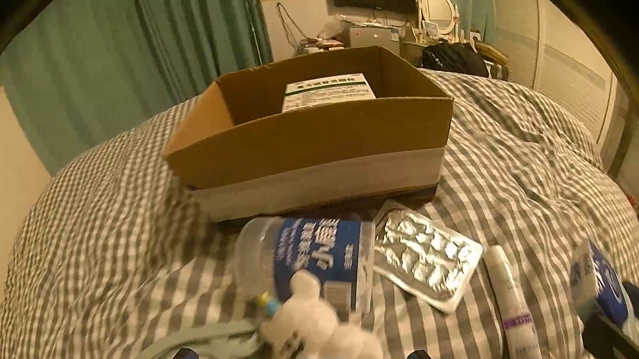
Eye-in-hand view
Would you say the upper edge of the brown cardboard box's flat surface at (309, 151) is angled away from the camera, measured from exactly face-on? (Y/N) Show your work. Normal (right, down, forward): (0.10, 0.61, -0.78)
Result: N
